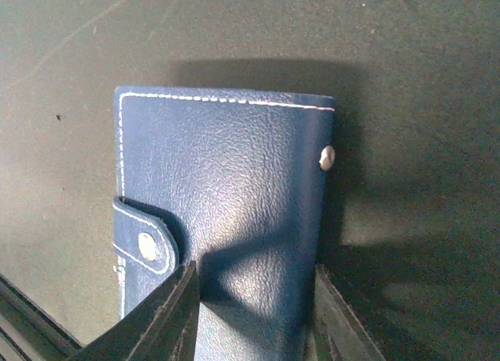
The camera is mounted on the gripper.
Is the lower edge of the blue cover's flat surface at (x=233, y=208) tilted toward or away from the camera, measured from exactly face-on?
Away from the camera

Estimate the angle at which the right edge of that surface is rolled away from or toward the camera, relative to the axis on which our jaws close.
Toward the camera by 29°

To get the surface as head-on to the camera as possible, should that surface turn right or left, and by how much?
Turn it right by 34°

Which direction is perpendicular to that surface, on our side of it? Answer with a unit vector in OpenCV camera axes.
x=-0.50, y=0.15, z=-0.85

